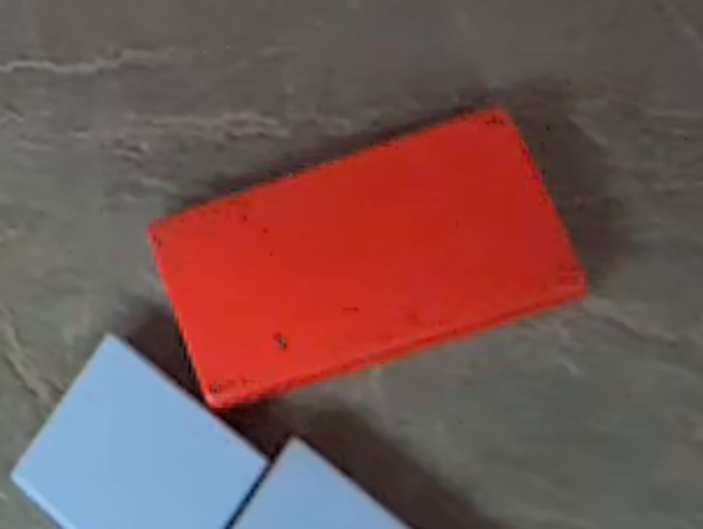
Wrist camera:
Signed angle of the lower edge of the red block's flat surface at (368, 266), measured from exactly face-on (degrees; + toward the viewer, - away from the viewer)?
10
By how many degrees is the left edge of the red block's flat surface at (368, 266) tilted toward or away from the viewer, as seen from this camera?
0°.
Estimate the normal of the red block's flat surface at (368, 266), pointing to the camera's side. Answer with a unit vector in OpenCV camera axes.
[-0.01, -0.17, -0.99]
